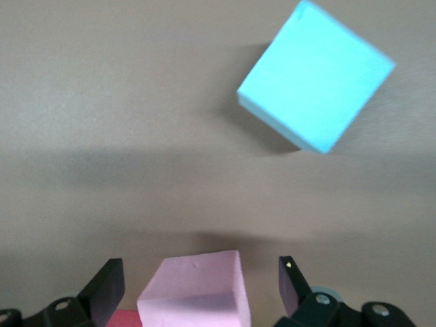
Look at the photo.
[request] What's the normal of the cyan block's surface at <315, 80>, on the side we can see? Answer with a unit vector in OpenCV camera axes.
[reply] [-0.10, 0.09, -0.99]
